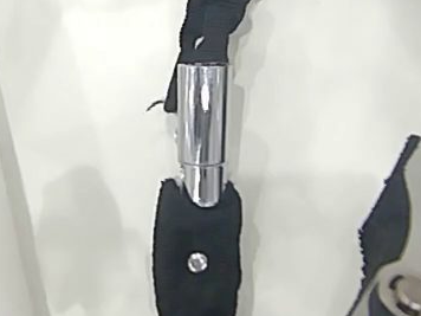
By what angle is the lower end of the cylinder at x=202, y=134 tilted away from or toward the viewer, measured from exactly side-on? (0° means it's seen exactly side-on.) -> Away by 4 degrees
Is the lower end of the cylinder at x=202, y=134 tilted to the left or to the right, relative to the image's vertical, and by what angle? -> Right by 1 degree
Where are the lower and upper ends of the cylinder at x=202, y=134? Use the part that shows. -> x=203, y=207 and x=201, y=62
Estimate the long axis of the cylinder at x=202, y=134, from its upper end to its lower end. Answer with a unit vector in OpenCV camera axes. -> (0.01, 0.99, 0.11)
